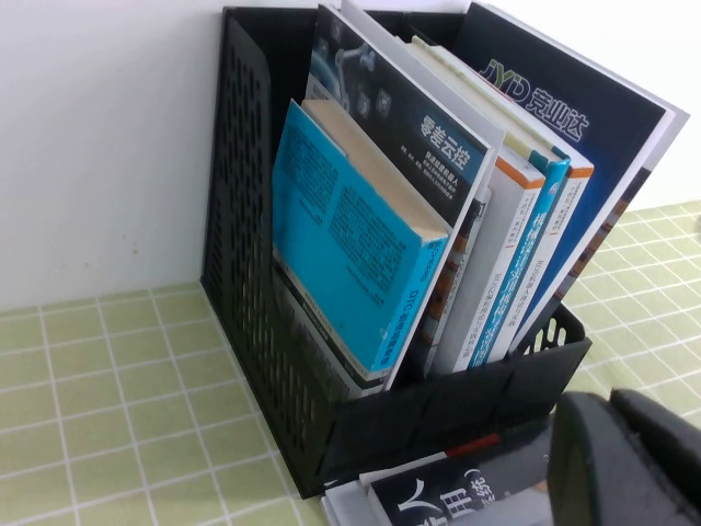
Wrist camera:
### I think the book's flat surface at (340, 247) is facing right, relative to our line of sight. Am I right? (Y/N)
N

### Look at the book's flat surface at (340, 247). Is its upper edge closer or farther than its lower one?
closer

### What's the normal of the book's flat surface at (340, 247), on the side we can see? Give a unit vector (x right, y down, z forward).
x=-0.83, y=0.10, z=-0.54

